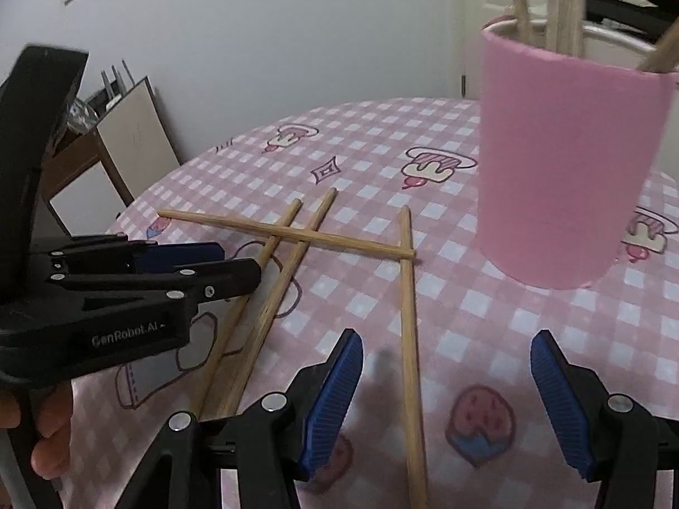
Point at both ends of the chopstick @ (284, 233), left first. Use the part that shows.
(157, 210) and (415, 255)
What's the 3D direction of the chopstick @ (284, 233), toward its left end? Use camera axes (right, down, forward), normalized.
(-0.87, -0.16, 0.47)
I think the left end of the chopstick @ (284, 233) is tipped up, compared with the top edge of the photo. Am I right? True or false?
True.
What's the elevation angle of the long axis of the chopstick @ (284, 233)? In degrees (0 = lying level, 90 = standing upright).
0 degrees.
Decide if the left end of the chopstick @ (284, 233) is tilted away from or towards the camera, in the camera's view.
Away.
